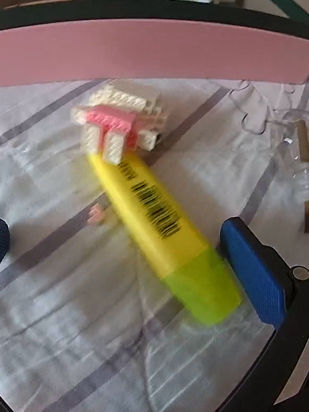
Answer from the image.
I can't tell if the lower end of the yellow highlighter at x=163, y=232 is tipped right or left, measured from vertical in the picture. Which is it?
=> Right
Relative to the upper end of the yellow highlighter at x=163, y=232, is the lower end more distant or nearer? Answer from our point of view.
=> Nearer
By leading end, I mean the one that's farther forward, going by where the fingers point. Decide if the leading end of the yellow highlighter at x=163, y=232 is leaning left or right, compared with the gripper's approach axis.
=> Left
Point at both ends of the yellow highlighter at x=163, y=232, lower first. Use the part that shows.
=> x=224, y=318 and x=102, y=144
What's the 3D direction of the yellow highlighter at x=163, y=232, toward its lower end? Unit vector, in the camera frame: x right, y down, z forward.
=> [0.55, 0.78, -0.30]
